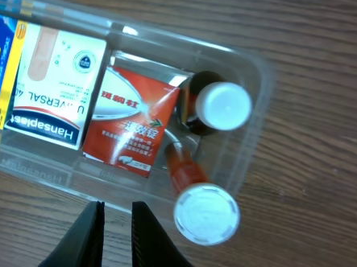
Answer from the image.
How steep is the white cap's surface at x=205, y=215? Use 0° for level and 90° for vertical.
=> 4°
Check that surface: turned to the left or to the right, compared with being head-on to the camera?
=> to the right
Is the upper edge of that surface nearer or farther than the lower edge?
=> nearer
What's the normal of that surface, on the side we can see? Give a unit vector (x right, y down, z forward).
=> (0.15, 0.14, -0.98)
